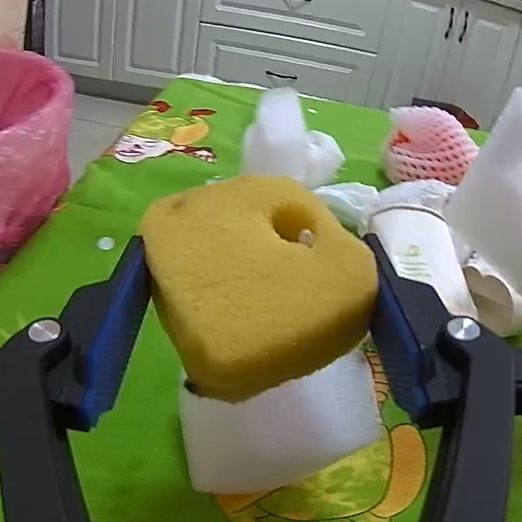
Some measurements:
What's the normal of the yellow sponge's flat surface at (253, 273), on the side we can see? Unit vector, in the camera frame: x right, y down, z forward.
x=0.01, y=-0.71, z=-0.71
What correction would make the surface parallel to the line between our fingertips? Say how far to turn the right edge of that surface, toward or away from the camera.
turn it away from the camera by 1°
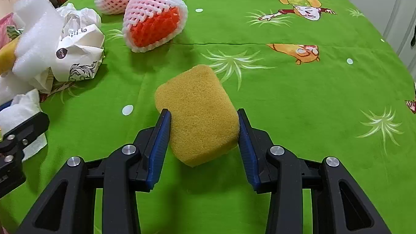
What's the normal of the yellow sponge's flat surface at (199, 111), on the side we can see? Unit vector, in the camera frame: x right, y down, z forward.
x=-0.23, y=-0.44, z=-0.87
